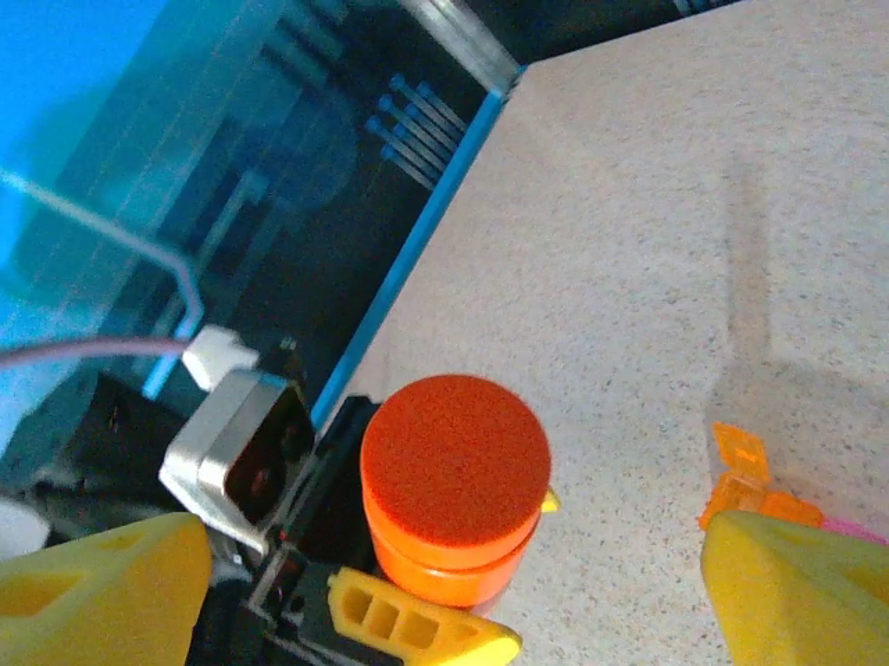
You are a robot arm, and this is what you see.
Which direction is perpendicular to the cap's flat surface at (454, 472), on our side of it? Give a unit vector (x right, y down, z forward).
x=0.03, y=-0.61, z=-0.79

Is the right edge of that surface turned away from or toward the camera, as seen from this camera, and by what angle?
away by 3 deg

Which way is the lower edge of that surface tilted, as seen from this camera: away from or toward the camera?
toward

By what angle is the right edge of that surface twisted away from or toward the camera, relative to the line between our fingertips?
away by 3 deg

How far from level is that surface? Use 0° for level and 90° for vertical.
47 deg

